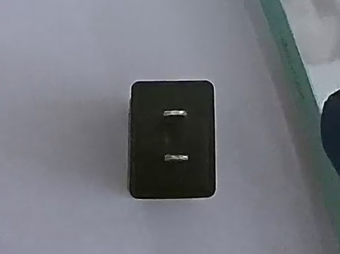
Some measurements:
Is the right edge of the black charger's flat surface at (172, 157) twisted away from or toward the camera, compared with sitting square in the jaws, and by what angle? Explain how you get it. Normal (right, down, forward): x=0.01, y=0.02, z=-1.00
Line between the fingertips: x=1.00, y=-0.02, z=0.10
Result: 5° toward
